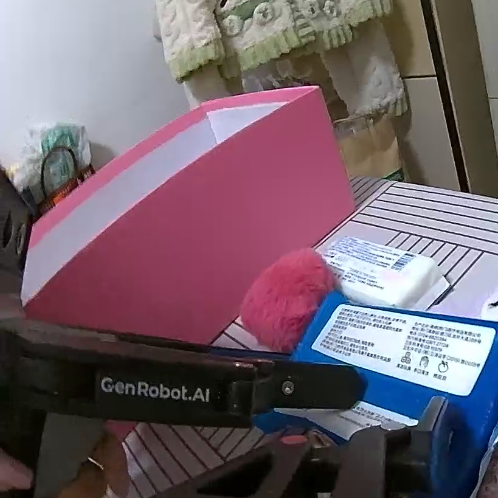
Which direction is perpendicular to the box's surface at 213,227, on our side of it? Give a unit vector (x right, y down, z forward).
[0.54, 0.18, -0.82]
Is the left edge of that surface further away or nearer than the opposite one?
Nearer.
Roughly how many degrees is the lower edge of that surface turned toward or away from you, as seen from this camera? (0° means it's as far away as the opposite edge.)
Away from me by 9°.
